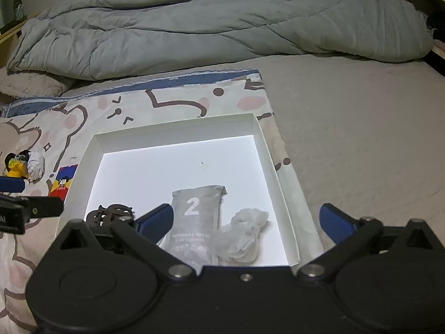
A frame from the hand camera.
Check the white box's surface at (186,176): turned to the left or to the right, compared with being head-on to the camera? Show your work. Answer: Normal (right, down, forward): x=-0.08, y=-0.64, z=-0.76
Result: left
